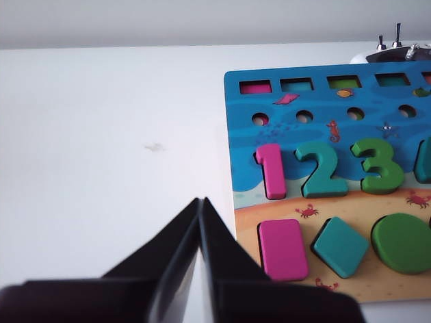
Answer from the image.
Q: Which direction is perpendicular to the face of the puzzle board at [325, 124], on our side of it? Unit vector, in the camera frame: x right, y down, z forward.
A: (-0.03, -0.53, -0.84)
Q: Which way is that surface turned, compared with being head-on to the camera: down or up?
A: Up
